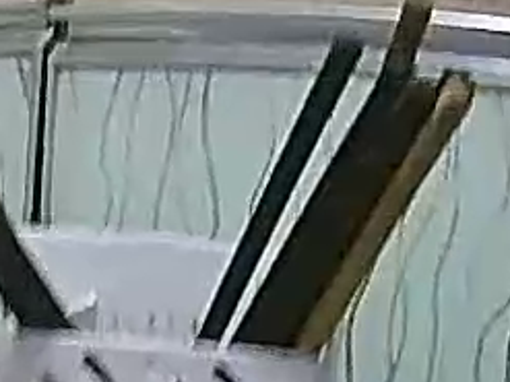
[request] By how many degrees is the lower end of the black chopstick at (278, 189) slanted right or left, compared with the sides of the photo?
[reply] 25 deg left
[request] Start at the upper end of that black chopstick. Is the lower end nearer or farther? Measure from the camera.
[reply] Farther
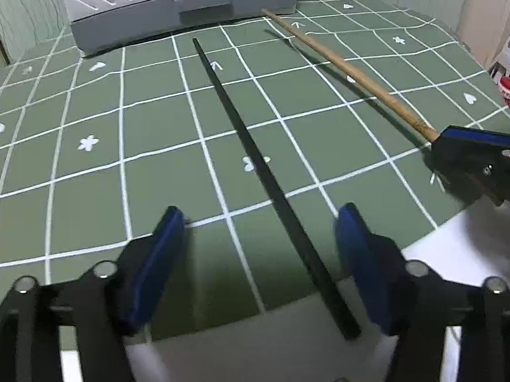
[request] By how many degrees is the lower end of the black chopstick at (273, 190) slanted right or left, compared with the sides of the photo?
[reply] 28 deg right
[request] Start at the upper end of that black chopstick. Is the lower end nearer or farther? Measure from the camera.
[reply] Nearer
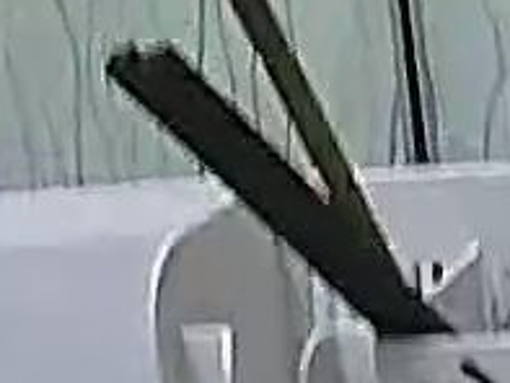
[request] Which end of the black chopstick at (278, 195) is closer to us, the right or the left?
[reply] The left end
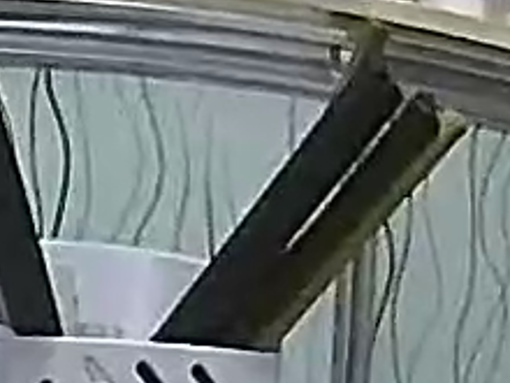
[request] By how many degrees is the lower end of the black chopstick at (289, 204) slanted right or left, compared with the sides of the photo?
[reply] 36 deg left
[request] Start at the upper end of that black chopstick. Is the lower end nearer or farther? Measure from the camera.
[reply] Farther
